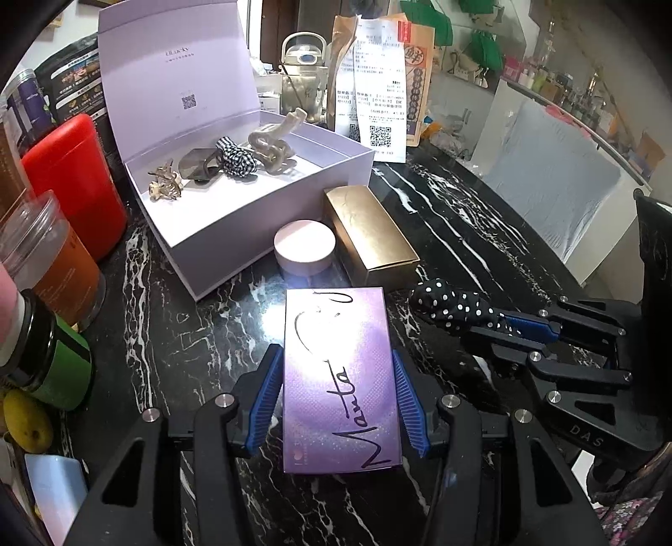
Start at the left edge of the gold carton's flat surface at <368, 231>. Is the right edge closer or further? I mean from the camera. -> Further
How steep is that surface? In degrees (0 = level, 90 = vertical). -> 0 degrees
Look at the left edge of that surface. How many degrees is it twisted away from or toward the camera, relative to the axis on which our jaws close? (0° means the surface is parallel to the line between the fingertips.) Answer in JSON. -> {"direction": "toward", "degrees": 5}
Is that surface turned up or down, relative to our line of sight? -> Up
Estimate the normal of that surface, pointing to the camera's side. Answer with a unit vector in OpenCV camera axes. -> (0.11, -0.62, -0.78)
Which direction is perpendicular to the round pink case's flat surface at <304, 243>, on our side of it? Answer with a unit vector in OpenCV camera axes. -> (0.10, -0.61, -0.79)
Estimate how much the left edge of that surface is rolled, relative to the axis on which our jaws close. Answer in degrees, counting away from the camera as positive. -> -5
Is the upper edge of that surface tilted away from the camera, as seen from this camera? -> Yes
